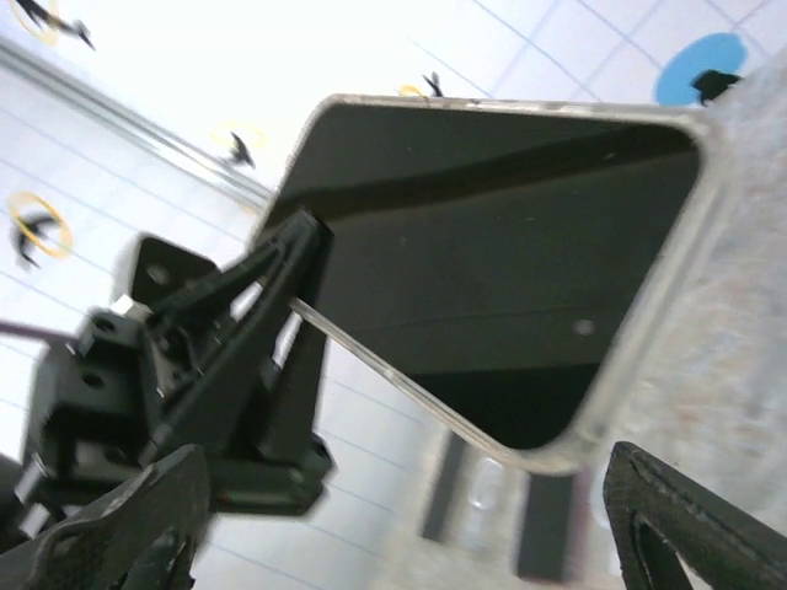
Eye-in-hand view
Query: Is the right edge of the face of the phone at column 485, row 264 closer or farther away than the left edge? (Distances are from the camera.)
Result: closer
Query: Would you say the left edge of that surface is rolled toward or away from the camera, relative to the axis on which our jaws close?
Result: away
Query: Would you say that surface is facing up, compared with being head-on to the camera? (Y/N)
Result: Y
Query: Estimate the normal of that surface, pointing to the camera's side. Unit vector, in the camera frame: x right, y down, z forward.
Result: (-0.69, -0.29, -0.66)
